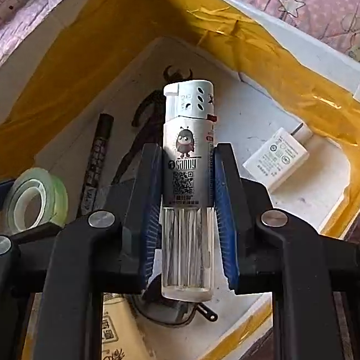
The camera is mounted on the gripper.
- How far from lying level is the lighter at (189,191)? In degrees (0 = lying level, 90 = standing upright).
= 12 deg
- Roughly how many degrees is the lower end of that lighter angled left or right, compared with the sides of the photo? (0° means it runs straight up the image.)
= 1 deg left
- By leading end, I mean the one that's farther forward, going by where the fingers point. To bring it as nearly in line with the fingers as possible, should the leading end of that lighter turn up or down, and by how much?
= turn it 58 deg down
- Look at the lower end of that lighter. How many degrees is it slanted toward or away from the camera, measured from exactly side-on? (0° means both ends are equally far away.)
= 5 deg away from the camera
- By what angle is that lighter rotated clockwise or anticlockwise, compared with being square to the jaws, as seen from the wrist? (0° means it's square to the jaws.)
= 1 deg clockwise
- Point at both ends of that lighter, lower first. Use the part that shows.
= (188,301) and (190,80)
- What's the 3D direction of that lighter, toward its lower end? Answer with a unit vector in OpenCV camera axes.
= [-0.01, 1.00, 0.04]
